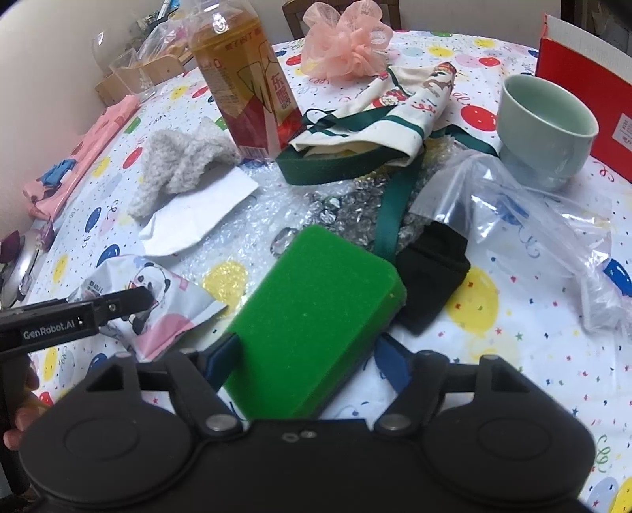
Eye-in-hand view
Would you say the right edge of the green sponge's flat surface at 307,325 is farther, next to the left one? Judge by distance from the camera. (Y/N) N
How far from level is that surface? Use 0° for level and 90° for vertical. 7°
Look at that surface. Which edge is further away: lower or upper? upper
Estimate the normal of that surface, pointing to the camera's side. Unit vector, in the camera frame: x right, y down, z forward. [-0.34, -0.43, -0.84]
